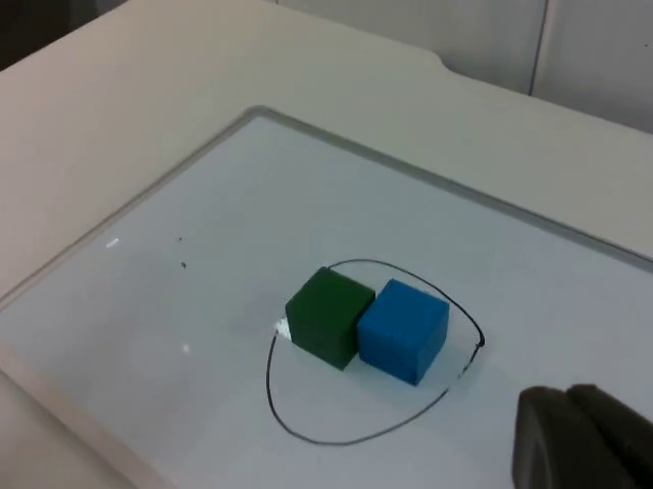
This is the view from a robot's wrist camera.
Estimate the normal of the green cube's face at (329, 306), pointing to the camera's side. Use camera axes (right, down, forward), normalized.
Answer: x=-0.11, y=-0.67, z=-0.73
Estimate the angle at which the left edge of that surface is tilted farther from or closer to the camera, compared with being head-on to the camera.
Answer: 8° farther.
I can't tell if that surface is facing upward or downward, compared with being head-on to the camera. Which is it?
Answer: Up.
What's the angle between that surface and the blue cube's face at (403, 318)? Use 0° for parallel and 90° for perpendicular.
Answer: 4°.
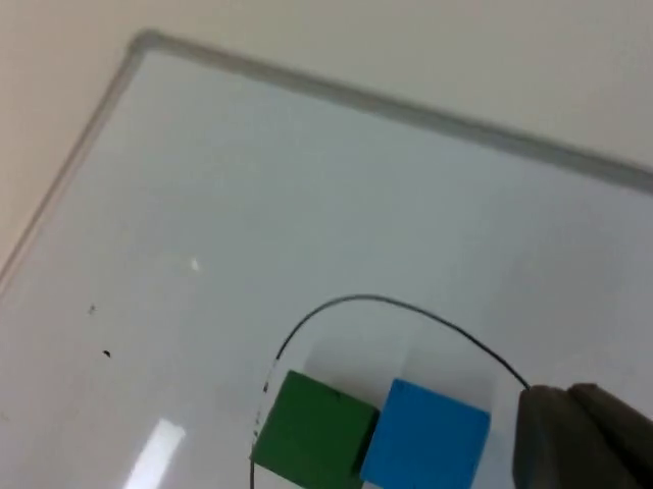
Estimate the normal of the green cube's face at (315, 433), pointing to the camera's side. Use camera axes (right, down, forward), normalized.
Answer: x=-0.24, y=-0.40, z=-0.89
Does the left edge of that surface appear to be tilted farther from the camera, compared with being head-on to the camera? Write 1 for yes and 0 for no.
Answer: 1
